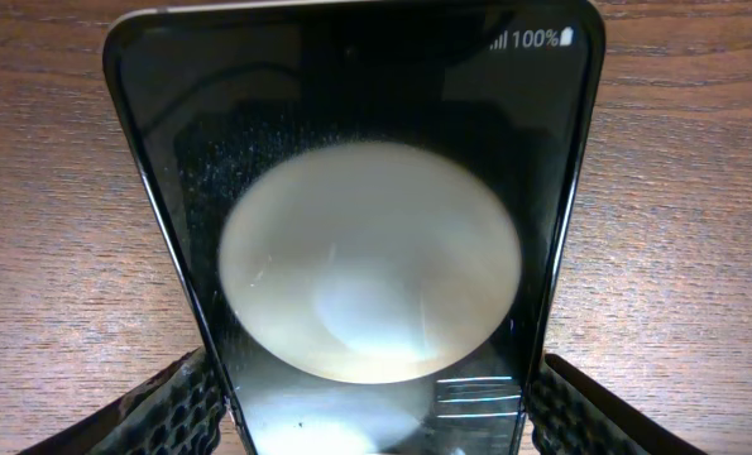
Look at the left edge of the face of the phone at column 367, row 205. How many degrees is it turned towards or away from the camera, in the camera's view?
3° away.

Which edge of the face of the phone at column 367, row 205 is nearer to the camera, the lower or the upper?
Upper.

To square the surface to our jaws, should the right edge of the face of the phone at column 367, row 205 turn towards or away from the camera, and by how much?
0°.

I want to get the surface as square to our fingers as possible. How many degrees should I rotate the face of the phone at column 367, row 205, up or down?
Turn it 1° up.

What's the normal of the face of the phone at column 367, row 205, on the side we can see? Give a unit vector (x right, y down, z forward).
(-0.02, 0.45, -0.89)

